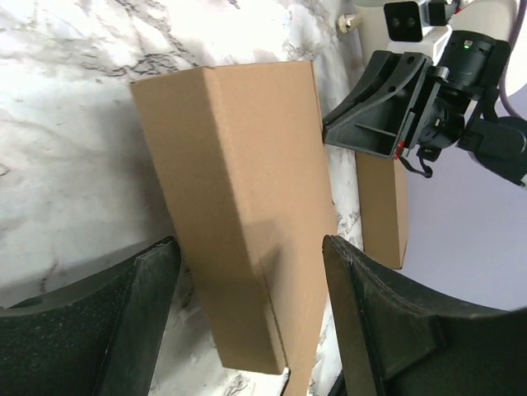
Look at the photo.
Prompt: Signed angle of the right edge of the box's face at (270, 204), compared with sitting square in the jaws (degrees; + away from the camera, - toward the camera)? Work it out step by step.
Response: Normal (right, down, forward): [0.93, -0.09, -0.35]
Line between the fingertips: [1.00, -0.01, 0.00]
Result: 69

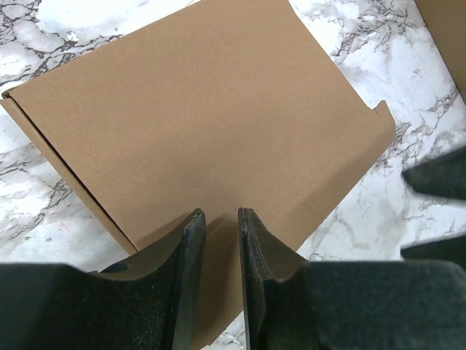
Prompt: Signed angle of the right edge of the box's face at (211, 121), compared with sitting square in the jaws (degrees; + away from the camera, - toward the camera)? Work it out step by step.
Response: Normal (right, down, forward): [0.30, -0.27, -0.92]
Line between the fingertips: [1.00, -0.01, 0.00]
Result: 18

